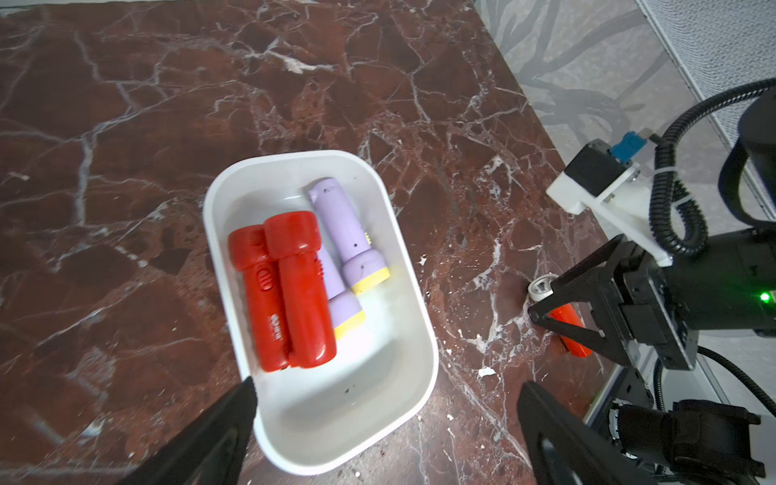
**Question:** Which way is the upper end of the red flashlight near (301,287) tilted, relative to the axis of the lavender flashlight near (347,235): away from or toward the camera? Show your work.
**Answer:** Ends: upper (287,212); lower (317,365)
Axis, lower to upper (right, down, forward): x=-0.21, y=-0.98, z=0.01
Other ends: upper (320,181); lower (373,286)
Other axis, lower to upper: x=-0.49, y=-0.85, z=0.17
Result: toward the camera

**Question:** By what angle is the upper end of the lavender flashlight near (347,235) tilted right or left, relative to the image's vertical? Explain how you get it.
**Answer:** Ends: upper (320,181); lower (373,286)
Result: left by 27 deg

